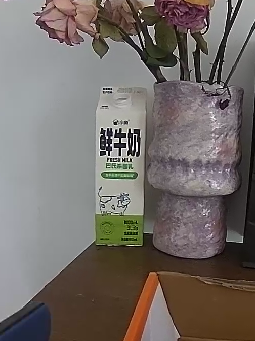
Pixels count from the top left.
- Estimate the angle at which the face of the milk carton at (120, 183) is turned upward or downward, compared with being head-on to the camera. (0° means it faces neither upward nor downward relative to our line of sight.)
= 10 deg down.
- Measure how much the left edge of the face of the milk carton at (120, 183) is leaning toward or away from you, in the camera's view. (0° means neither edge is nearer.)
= 4 deg away.
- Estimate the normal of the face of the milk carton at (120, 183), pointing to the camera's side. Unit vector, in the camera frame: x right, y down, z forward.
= (-0.06, 0.15, -0.99)
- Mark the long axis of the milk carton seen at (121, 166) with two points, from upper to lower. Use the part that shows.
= (123, 87) and (120, 245)
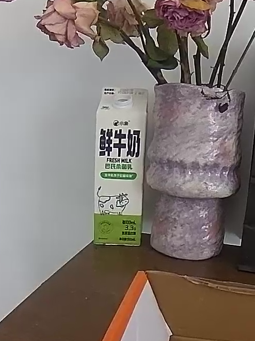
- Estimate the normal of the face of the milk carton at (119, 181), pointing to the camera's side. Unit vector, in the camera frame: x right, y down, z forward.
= (-0.08, 0.15, -0.99)
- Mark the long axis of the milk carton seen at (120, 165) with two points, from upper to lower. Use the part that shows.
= (124, 87) and (118, 244)
